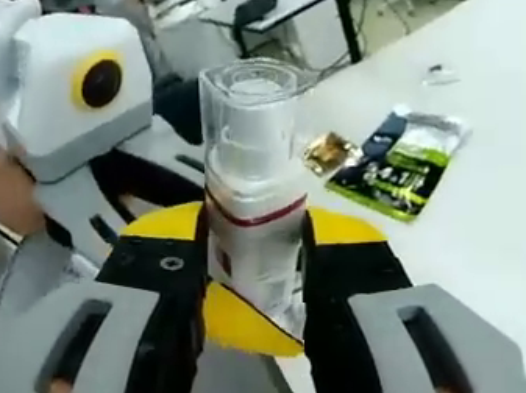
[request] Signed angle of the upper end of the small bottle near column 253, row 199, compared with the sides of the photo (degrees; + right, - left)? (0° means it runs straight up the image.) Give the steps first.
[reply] Ends: upper column 243, row 61; lower column 263, row 335
Result: -4
